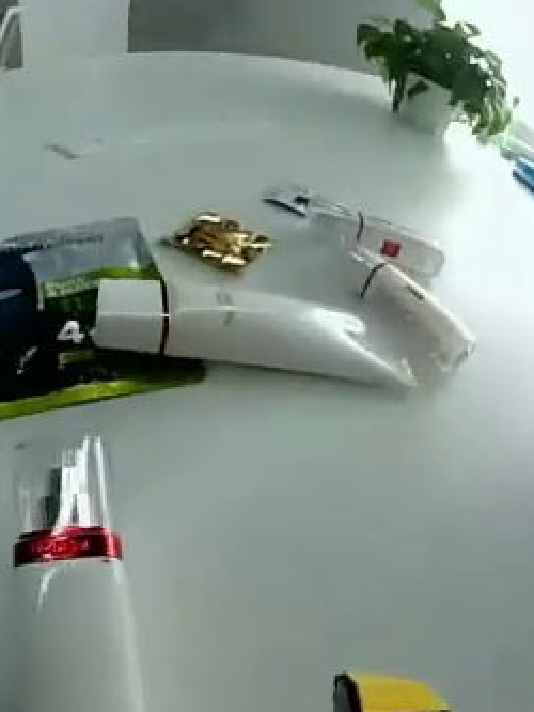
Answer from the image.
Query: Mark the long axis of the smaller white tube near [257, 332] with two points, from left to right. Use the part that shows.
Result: [95, 307] and [415, 371]
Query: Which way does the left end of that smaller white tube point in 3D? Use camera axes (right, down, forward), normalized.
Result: [-0.92, -0.16, -0.35]
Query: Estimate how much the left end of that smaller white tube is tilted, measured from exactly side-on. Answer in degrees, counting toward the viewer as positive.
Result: 21
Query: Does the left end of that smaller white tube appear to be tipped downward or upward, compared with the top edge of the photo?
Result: Up
